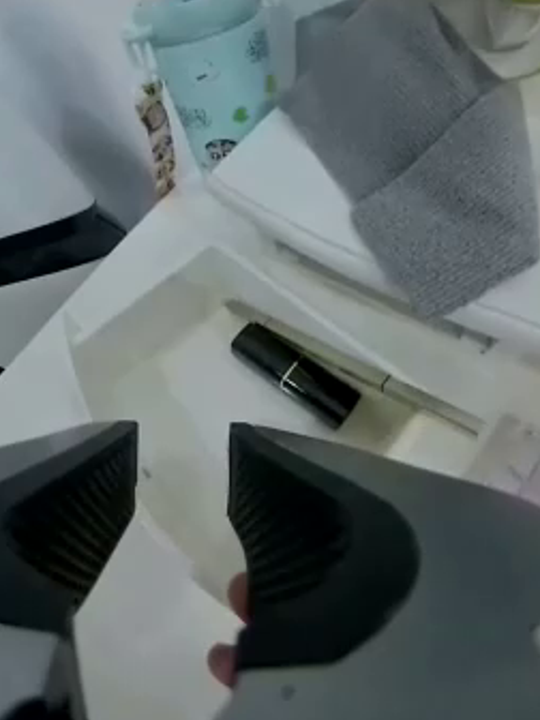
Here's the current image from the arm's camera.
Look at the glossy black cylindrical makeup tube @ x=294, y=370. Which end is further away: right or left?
the left end
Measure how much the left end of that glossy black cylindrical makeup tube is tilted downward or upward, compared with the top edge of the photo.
upward by 35 degrees
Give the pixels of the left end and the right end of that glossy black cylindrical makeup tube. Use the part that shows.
x=238, y=331 and x=352, y=411
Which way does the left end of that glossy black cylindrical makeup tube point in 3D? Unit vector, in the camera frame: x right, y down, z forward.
x=-0.79, y=-0.57, z=0.22
